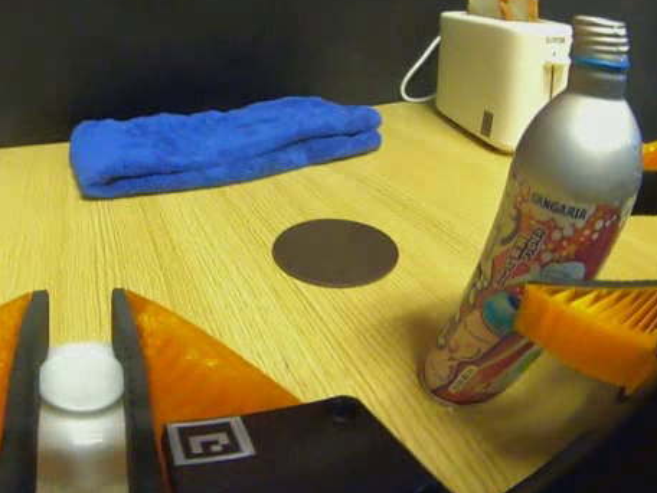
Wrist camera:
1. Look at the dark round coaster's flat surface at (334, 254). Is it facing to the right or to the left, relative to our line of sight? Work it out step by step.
Normal (right, down, forward): [0.12, -0.81, -0.57]
Result: right
